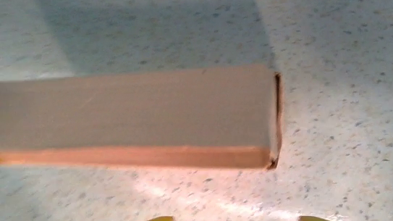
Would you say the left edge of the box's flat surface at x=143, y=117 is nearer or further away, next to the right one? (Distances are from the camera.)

Further away

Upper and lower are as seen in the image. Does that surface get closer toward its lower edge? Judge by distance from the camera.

Yep

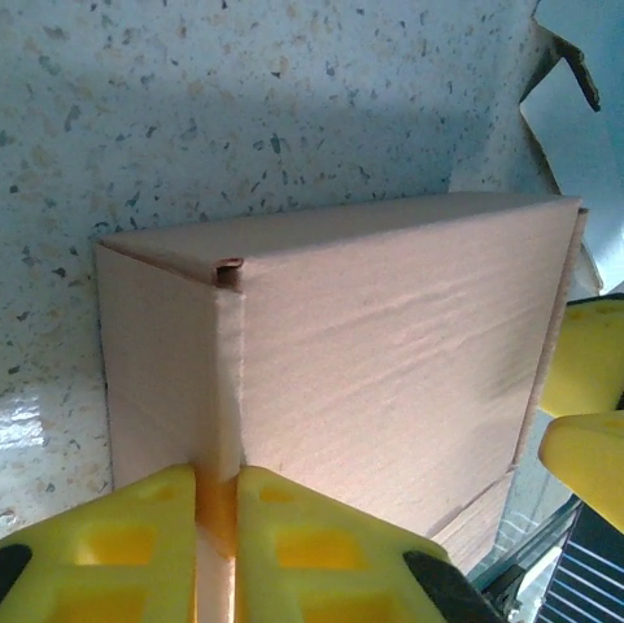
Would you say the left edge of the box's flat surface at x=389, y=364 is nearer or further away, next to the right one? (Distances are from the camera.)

Nearer

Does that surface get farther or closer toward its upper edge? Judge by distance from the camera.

Closer

